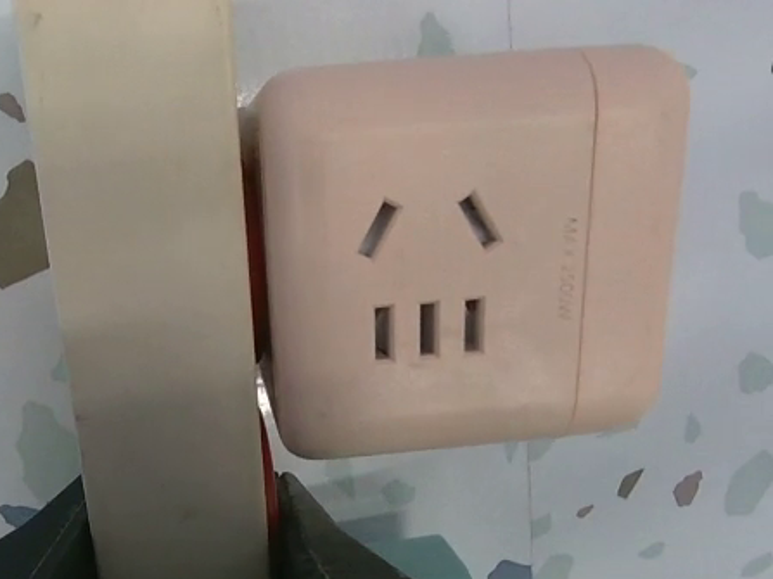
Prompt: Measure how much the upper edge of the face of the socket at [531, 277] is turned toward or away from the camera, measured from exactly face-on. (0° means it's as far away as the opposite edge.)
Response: Toward by 10°

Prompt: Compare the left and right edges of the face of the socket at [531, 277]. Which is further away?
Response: Right

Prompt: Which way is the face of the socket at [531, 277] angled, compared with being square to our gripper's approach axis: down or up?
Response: Up

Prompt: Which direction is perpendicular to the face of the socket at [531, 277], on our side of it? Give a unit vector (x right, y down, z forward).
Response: (0.25, 0.17, -0.95)

